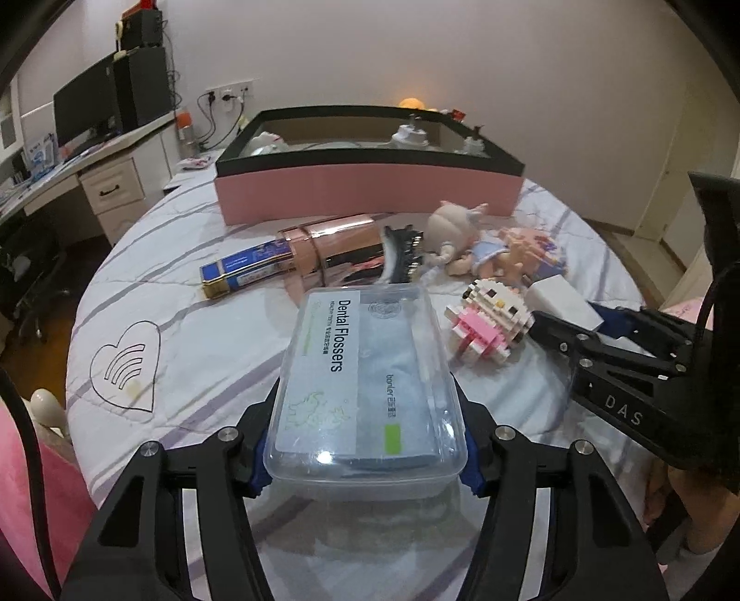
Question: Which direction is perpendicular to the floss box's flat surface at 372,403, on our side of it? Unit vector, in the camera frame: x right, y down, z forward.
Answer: x=0.03, y=-0.73, z=-0.69

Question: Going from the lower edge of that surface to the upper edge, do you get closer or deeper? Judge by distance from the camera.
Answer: Deeper.

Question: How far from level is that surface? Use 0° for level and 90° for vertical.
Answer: 5°.

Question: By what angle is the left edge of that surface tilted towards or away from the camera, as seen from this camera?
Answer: 3° towards the camera.

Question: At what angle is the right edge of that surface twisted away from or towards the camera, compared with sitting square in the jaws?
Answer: 0°.

